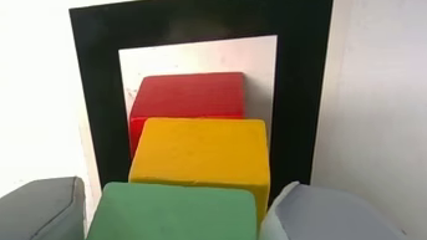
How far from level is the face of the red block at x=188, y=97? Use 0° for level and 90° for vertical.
90 degrees

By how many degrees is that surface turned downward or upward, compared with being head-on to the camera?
upward by 66 degrees

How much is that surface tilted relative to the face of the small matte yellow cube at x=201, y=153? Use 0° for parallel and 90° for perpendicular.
3 degrees

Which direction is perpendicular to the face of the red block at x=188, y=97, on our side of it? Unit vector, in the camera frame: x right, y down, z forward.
x=-0.01, y=-0.89, z=-0.45

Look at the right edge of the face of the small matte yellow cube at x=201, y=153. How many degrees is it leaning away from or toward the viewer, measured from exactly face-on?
away from the viewer by 3 degrees

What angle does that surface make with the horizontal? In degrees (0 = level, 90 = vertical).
87 degrees

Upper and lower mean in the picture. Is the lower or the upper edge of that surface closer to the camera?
the lower edge

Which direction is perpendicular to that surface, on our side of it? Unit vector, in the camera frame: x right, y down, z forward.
x=0.04, y=-0.87, z=-0.49

